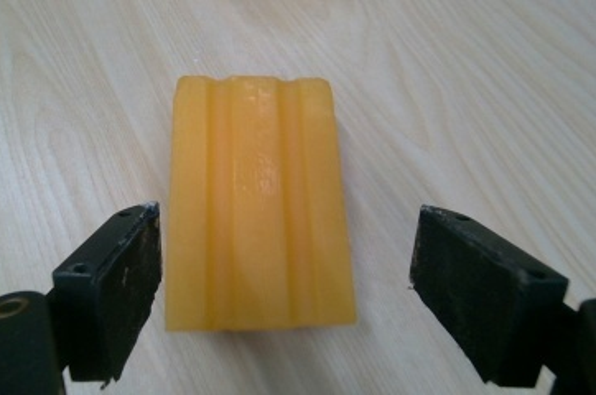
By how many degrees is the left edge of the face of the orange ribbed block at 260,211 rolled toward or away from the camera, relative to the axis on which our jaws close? 5° toward
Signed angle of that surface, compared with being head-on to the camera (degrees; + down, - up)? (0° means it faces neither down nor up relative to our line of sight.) -12
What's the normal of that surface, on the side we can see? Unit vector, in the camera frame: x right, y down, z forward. (0.22, -0.24, -0.94)
